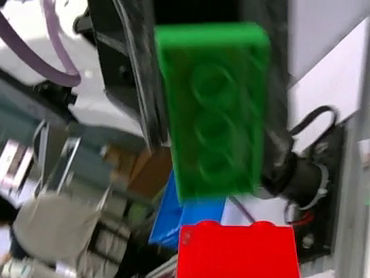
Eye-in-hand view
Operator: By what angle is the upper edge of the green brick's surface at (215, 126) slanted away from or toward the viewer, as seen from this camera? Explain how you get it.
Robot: Normal (right, down, forward): x=0.02, y=0.55, z=-0.83
Result: toward by 32 degrees
